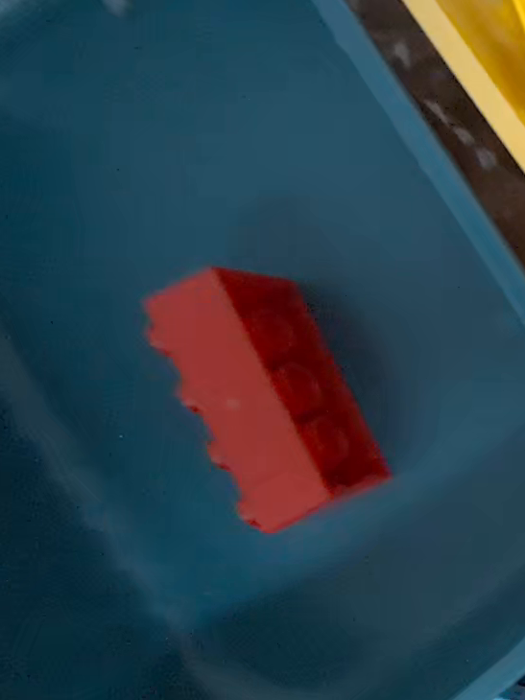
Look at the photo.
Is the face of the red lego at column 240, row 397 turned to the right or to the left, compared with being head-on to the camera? Left.
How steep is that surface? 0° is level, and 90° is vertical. 1°.
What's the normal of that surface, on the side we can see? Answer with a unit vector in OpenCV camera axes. (-0.57, -0.02, -0.82)
